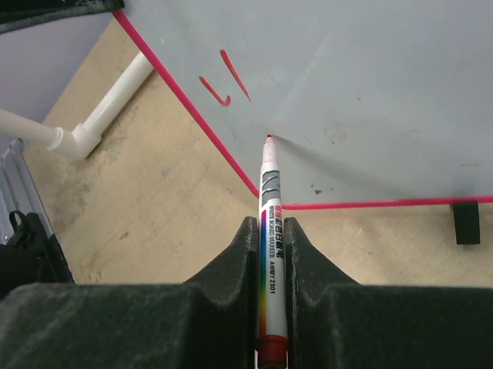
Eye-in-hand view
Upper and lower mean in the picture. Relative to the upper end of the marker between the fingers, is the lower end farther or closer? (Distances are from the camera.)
Closer
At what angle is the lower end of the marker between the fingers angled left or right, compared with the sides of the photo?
1° right
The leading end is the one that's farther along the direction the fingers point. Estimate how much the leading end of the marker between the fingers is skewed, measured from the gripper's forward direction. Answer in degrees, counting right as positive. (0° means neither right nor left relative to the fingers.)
-1
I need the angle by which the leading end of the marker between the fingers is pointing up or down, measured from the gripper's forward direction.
12° down
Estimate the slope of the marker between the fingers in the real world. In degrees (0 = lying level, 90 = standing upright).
31°
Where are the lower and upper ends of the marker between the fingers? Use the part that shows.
(273,368) and (269,135)
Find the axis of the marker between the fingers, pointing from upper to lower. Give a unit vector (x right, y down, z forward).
x=-0.05, y=0.55, z=-0.83
